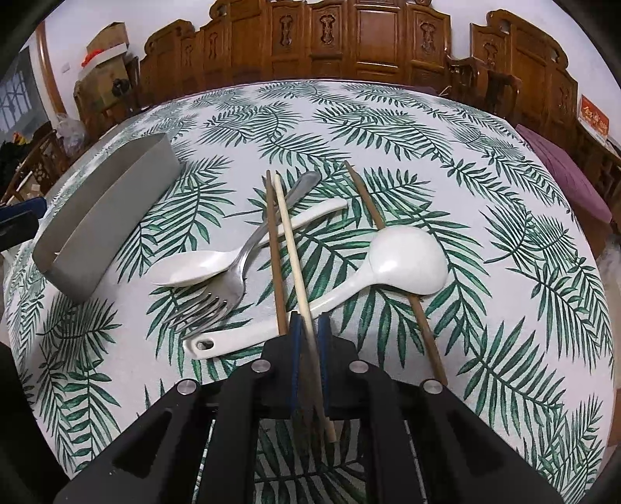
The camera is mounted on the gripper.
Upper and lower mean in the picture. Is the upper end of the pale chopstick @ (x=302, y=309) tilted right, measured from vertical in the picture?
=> No.
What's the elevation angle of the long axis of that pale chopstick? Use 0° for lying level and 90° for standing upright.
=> 3 degrees.
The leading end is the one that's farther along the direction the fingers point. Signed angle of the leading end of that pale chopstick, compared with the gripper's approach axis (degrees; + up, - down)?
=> 42
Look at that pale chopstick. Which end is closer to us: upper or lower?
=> Lower.
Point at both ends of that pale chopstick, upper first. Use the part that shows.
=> (x=278, y=173) and (x=330, y=443)
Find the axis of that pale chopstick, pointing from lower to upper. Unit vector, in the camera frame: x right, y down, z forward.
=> x=-0.19, y=-0.80, z=0.57
